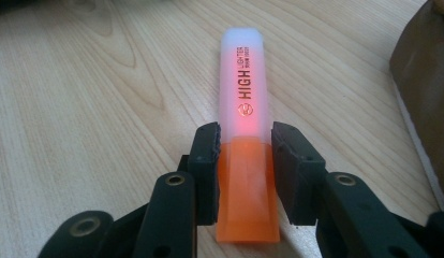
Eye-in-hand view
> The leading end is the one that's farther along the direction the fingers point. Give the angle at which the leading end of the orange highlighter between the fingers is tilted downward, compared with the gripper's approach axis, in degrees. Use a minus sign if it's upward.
-45
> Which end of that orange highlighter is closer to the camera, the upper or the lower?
the lower end
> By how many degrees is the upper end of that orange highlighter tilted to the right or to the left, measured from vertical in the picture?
to the left by 1 deg
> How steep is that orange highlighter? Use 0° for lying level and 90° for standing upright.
4 deg
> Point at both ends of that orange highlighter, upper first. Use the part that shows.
(242, 27) and (246, 242)
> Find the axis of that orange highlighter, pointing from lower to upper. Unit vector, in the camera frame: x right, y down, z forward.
(0.03, -0.89, 0.46)
